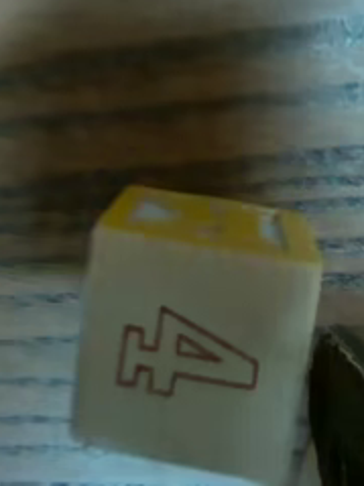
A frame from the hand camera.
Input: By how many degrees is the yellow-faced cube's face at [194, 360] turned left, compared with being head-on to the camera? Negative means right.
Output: 1
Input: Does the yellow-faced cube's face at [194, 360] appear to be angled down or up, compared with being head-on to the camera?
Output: down
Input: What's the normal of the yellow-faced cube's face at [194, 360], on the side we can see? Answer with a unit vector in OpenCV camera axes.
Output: [-0.04, 0.15, -0.99]
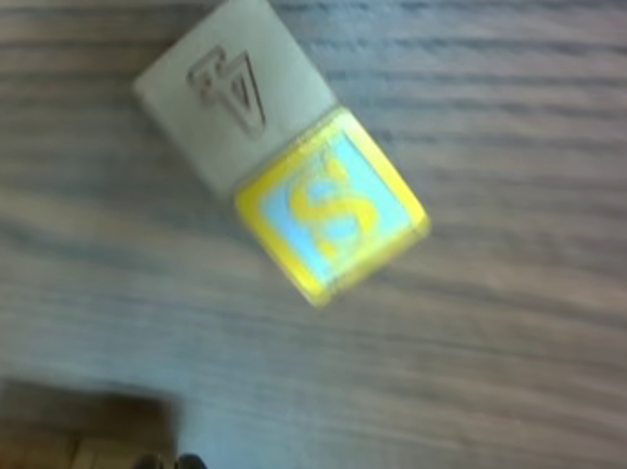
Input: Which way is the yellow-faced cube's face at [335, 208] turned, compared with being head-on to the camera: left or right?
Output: right
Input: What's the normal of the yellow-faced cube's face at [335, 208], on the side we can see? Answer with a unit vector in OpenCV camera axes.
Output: [0.14, 0.24, -0.96]
